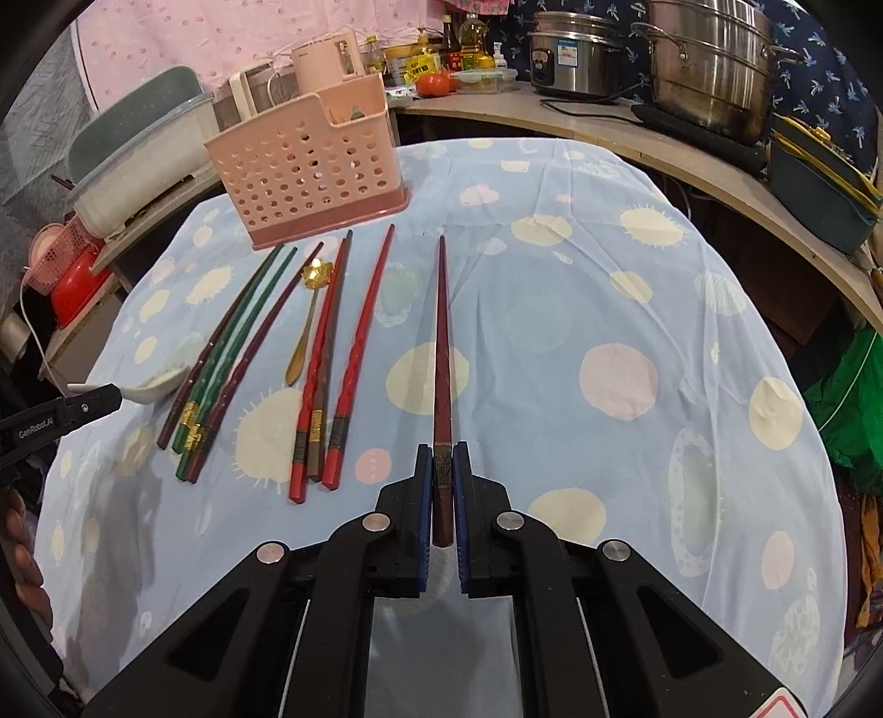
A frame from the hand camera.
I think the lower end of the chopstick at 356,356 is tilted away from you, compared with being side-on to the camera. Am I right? no
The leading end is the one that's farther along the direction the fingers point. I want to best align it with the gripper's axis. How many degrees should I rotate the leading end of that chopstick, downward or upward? turn it 38° down
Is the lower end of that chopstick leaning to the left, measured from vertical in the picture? yes
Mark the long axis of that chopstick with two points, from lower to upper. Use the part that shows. 329,489 and 392,224
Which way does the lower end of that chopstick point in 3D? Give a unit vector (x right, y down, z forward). (-0.03, 0.78, -0.63)
